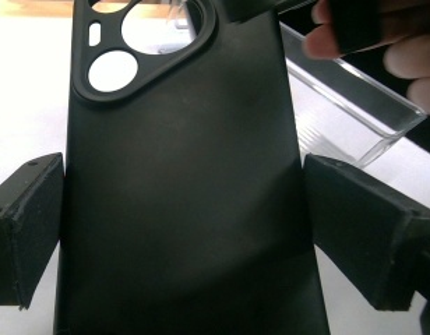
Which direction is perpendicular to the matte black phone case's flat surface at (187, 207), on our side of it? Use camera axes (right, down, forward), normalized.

x=0.09, y=-0.24, z=-0.97

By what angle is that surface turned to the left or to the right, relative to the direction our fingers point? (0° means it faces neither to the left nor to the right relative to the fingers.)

7 deg left

